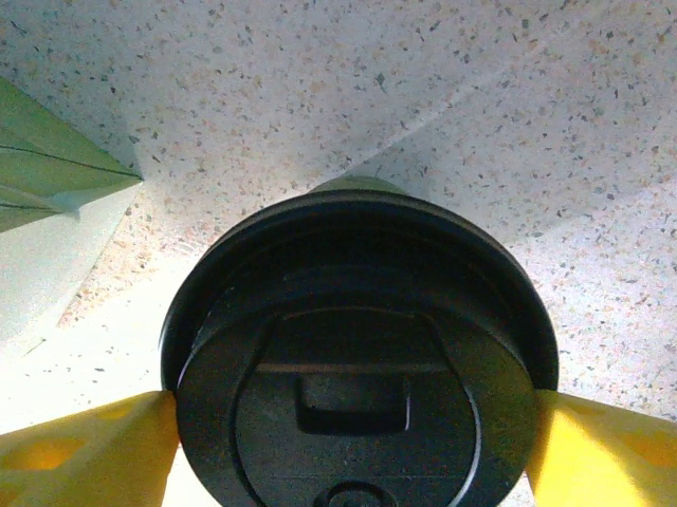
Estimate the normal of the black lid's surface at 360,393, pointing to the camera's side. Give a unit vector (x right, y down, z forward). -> [-0.04, 0.34, -0.94]
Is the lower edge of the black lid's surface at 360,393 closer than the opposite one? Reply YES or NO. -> NO
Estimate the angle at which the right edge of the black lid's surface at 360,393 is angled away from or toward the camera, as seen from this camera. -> 0 degrees
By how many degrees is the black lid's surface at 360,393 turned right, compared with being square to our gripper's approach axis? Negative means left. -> -2
